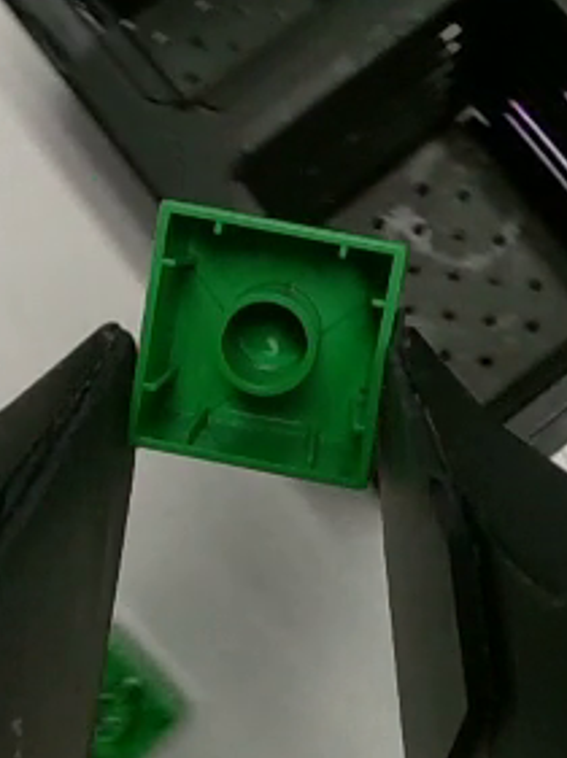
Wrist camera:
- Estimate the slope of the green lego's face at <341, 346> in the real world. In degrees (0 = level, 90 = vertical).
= 5 degrees.
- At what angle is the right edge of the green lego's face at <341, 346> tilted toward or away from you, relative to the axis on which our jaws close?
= 1 degree toward me.
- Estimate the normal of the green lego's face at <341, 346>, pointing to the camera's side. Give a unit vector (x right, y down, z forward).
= x=-0.04, y=0.02, z=-1.00
